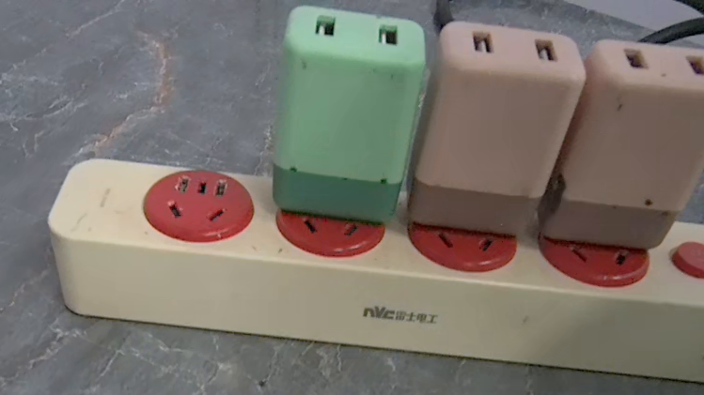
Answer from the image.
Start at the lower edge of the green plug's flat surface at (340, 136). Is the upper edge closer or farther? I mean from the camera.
closer
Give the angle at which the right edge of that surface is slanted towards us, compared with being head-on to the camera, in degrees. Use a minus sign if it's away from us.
4
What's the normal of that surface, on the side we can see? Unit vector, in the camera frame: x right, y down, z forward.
[-0.05, 0.47, -0.88]
